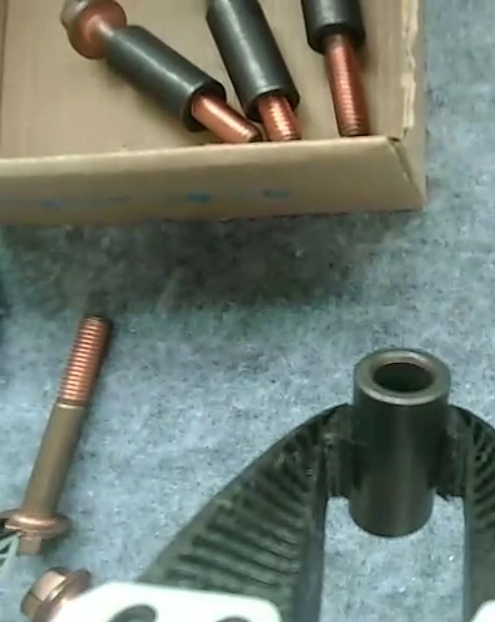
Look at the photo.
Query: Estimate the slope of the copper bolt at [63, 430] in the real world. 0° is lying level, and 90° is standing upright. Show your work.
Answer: Ends: lower [26, 554]; upper [99, 317]
Axis, upper to lower (right, down, forward): (-0.26, 0.96, -0.07)
Up: (-0.43, -0.09, -0.90)
Result: 5 degrees.
